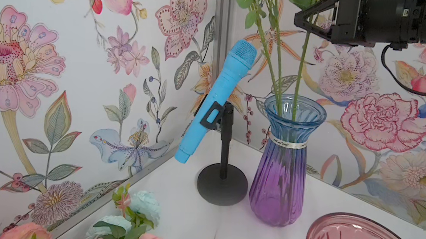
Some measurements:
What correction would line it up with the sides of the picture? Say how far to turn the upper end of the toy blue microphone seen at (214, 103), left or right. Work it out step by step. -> Ends: upper (250, 43); lower (179, 161)
Result: Turn it 31 deg left.
